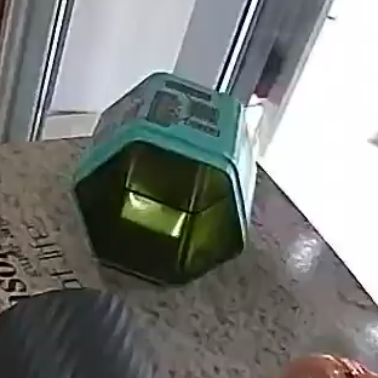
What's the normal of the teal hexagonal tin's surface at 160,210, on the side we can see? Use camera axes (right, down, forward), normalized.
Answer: x=-0.15, y=0.53, z=-0.84
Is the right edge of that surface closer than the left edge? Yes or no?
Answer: yes
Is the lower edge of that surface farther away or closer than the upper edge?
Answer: farther away
